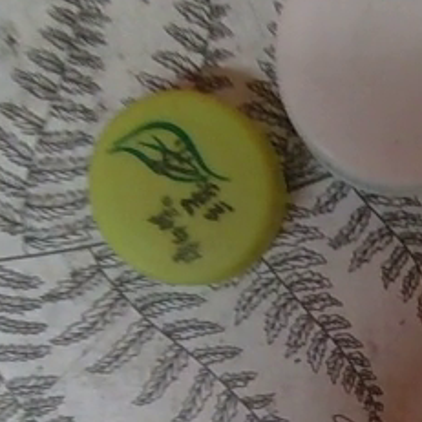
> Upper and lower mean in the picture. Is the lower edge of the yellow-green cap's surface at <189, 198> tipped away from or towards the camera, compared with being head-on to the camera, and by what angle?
2 degrees towards
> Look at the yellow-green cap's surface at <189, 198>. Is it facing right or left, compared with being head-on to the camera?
Left
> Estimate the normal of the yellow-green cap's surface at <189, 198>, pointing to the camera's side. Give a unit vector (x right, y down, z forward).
(-0.25, -0.01, -0.97)
